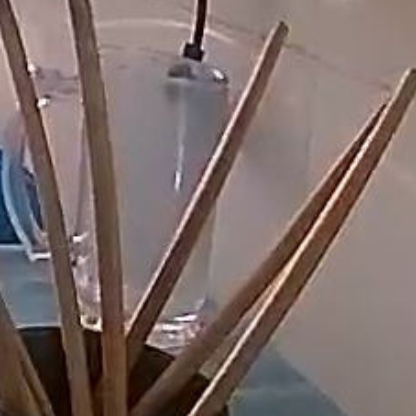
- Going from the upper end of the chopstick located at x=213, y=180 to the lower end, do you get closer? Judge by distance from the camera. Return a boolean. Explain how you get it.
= Ends: lower x=134, y=338; upper x=282, y=21
Axis, upper to lower (right, down, forward): [-0.47, 0.86, -0.20]
Result: True
